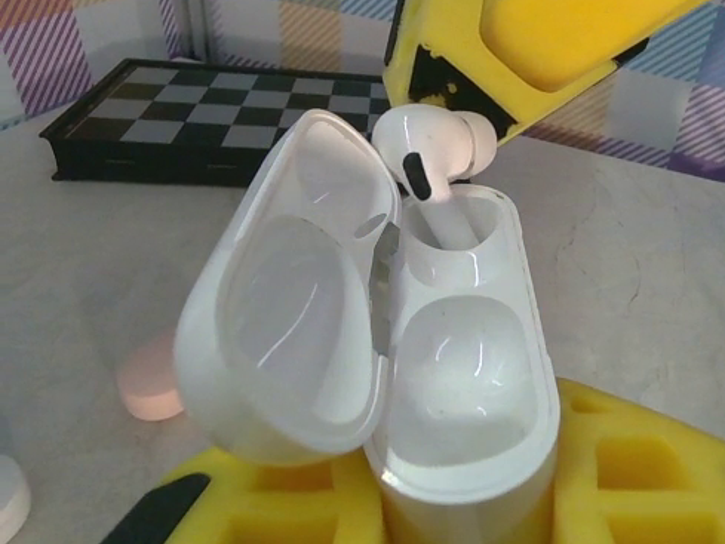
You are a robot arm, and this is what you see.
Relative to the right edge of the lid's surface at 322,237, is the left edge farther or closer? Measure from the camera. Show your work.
Normal (right, down, forward): x=0.68, y=-0.54, z=-0.49
Result: Closer

